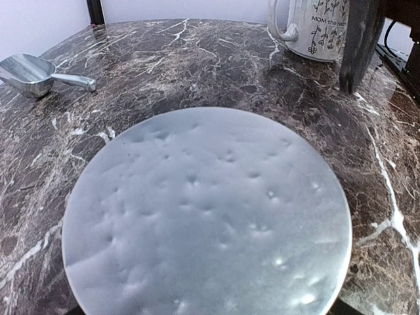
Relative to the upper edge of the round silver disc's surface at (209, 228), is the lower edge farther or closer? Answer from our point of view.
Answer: closer
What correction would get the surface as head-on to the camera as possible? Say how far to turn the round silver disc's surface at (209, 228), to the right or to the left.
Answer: turn it to the right by 2 degrees
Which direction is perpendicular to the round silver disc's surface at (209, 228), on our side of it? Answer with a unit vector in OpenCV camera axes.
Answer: [-0.02, -0.64, -0.77]
